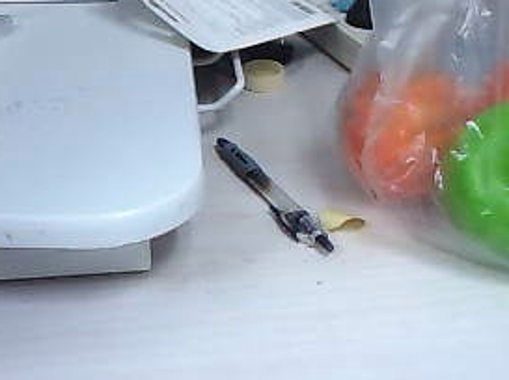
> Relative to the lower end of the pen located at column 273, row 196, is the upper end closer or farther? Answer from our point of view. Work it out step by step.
Ends: upper column 217, row 140; lower column 330, row 253
Axis, lower to upper (right, down, forward): [-0.45, -0.46, 0.76]
Result: Farther.
